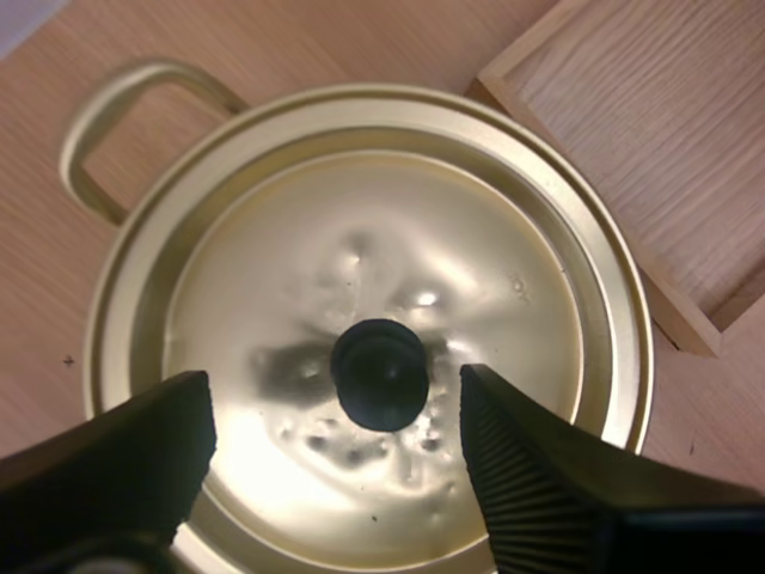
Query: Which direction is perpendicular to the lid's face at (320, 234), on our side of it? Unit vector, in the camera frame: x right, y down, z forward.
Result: [0.06, 0.01, -1.00]
